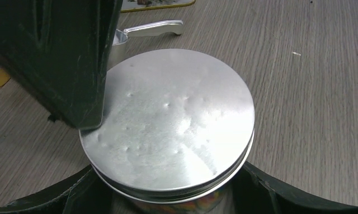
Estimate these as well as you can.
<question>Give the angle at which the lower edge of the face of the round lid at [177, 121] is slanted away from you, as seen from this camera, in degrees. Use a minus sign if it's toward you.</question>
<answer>-34</answer>
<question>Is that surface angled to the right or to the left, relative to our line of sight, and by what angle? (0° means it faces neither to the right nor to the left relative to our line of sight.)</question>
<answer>To the left by 5°.</answer>
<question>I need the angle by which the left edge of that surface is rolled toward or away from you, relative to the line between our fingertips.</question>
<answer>Away from me by 4°.</answer>
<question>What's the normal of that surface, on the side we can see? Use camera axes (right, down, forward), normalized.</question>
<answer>x=-0.07, y=-0.61, z=-0.79</answer>
